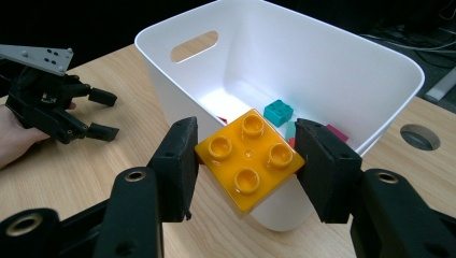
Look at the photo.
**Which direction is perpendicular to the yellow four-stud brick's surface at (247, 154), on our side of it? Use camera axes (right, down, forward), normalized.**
(0.00, -0.46, -0.89)

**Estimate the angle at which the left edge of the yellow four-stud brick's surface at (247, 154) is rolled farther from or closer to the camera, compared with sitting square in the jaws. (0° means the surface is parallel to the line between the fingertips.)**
0 deg.

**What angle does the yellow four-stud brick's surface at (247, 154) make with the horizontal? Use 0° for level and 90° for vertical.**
14 deg.

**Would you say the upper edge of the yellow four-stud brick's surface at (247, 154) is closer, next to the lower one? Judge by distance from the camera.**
No.

